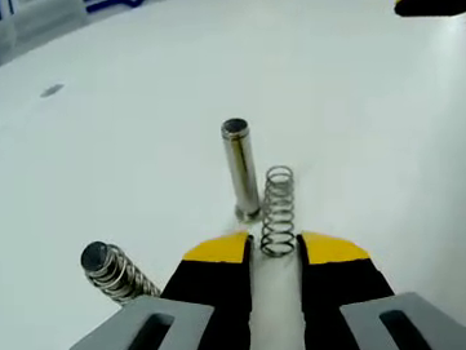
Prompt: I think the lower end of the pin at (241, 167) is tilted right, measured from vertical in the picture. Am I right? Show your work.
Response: Ends: lower (251, 217); upper (232, 118)
Result: Yep.

